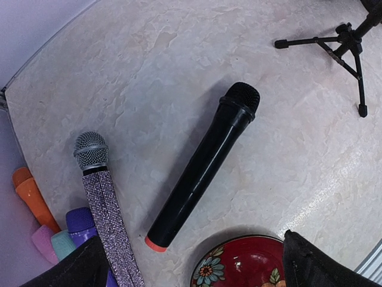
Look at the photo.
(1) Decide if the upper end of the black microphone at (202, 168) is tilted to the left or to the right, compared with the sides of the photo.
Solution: to the right
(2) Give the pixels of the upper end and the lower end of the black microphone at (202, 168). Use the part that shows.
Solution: (250, 86) and (151, 248)
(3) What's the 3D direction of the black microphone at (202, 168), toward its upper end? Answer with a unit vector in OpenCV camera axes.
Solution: [0.52, -0.86, -0.02]
